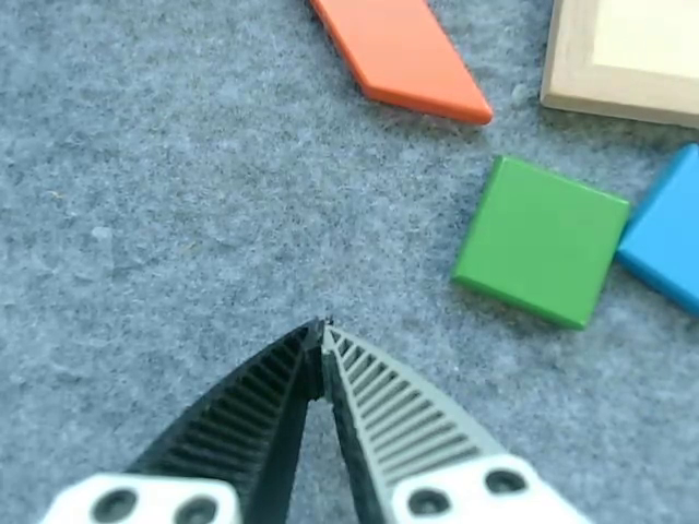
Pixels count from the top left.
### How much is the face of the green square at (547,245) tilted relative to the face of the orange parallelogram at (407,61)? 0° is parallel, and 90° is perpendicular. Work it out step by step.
Normal (right, down, forward): x=-0.05, y=-0.10, z=-0.99
Other normal: x=-0.06, y=-0.08, z=-0.99
Result: 1 degree.

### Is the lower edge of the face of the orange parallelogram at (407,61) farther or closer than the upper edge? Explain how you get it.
Normal (right, down, forward): x=-0.06, y=-0.08, z=-0.99
Result: Closer.

